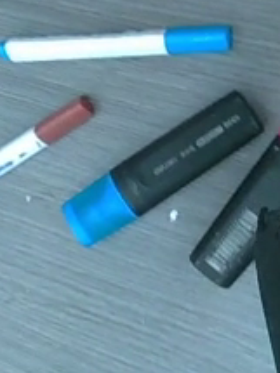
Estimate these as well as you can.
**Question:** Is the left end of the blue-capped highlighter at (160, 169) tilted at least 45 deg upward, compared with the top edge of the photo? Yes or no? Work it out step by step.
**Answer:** Ends: left (73, 231); right (249, 105)
Result: No.

